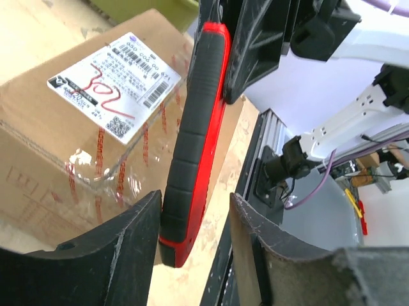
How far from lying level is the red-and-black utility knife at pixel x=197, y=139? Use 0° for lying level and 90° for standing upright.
34°

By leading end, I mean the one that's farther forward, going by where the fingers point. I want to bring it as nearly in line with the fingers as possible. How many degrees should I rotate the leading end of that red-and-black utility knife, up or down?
turn it down by 44°

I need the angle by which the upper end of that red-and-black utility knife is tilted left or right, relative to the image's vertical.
right by 11°

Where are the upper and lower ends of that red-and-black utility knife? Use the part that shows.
x=223, y=5 and x=172, y=266

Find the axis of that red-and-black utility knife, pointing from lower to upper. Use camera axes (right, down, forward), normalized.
(0.19, -0.98, -0.02)

